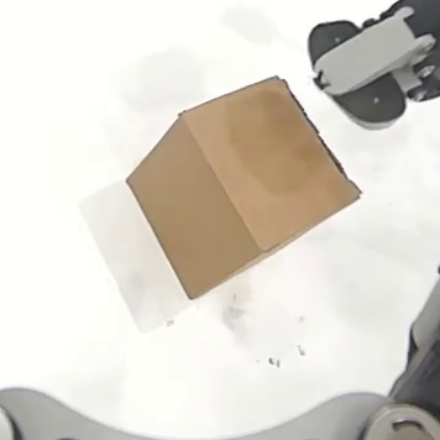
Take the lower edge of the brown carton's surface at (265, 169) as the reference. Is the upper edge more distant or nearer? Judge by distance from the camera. More distant.
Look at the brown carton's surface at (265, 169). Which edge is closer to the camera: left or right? Left.
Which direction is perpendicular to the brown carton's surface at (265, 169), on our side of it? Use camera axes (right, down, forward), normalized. (0.41, -0.27, -0.87)
